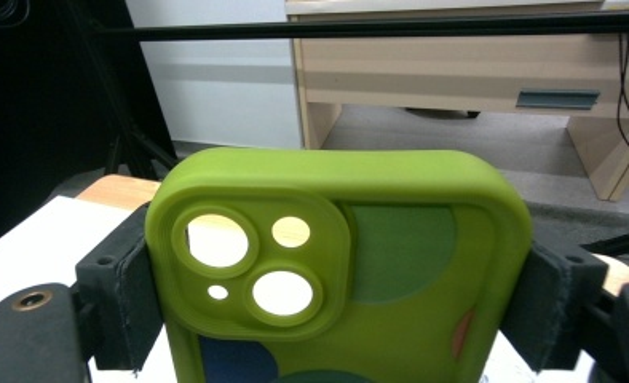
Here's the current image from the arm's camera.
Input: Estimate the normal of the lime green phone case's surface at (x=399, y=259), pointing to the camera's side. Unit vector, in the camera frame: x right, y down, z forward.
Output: x=0.03, y=0.40, z=-0.92
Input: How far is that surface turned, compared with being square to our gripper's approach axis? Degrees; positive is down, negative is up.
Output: 6
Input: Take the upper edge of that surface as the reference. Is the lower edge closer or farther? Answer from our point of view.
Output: farther
